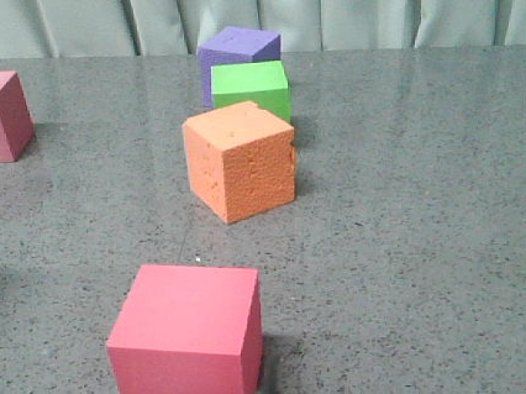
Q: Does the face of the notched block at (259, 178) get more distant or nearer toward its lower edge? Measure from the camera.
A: More distant
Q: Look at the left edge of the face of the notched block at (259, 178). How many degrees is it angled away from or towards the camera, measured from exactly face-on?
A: 33 degrees towards
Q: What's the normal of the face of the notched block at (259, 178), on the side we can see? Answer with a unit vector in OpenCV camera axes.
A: (0.50, 0.44, -0.74)
